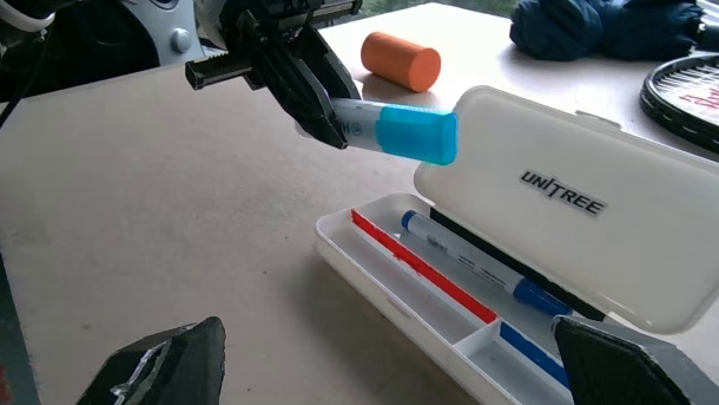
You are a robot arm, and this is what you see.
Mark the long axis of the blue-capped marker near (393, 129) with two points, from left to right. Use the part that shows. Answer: (328, 114) and (459, 145)
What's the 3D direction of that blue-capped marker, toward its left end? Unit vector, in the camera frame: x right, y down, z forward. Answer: x=-0.82, y=-0.28, z=0.50
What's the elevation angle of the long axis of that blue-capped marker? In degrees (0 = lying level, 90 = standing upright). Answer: 3 degrees
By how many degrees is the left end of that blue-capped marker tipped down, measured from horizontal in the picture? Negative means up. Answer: -13
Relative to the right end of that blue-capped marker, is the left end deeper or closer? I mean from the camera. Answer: Deeper
